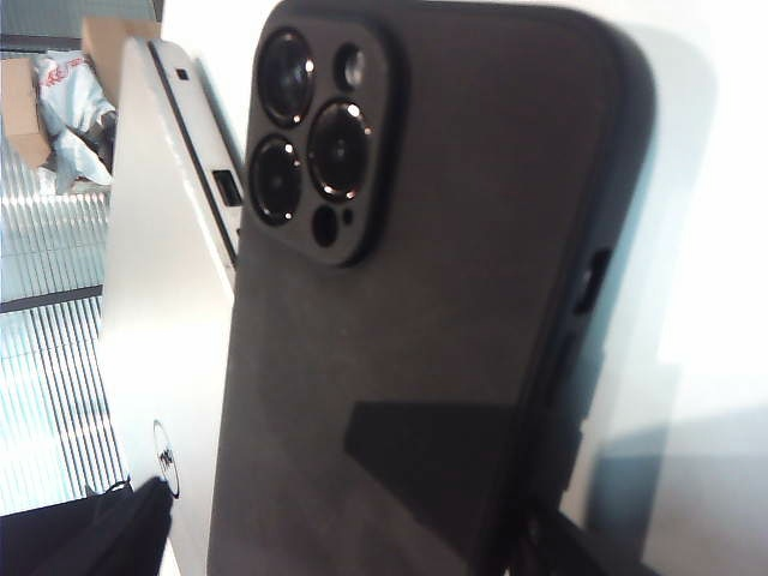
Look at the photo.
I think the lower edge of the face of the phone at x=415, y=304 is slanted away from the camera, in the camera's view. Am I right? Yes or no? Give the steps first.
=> Normal (right, down, forward): x=-0.71, y=0.16, z=-0.69
Result: Yes
